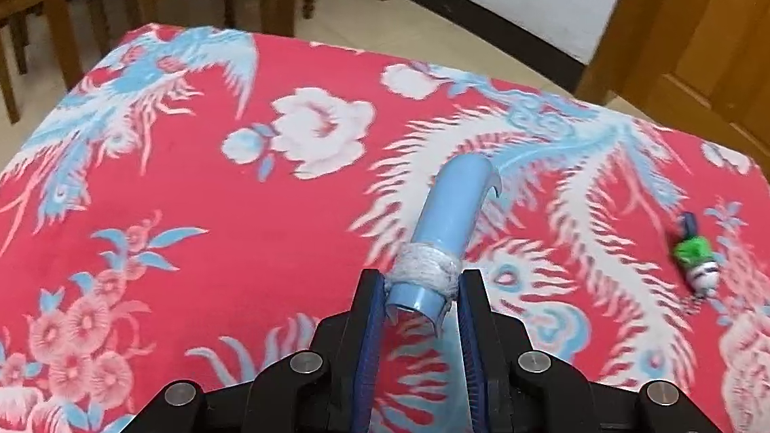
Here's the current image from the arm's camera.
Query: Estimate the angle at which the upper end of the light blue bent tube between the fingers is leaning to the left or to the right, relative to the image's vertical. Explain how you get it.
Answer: Ends: upper (474, 152); lower (407, 319)
Result: to the right by 22°
